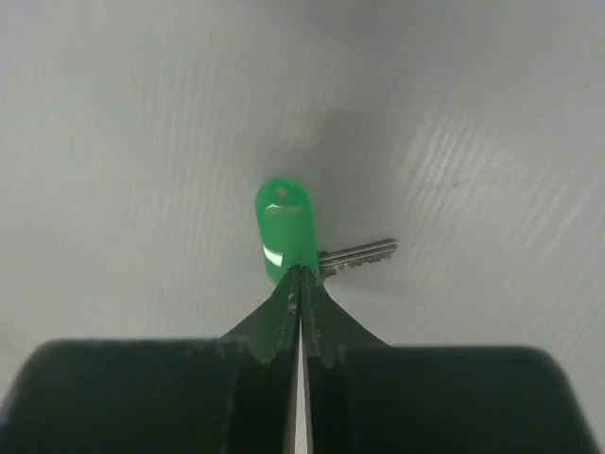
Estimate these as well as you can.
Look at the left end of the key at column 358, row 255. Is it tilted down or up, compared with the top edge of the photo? Down.
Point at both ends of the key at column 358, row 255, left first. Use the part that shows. column 319, row 265 and column 399, row 245
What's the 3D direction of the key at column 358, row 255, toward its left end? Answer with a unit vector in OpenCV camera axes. x=-0.94, y=0.26, z=0.23
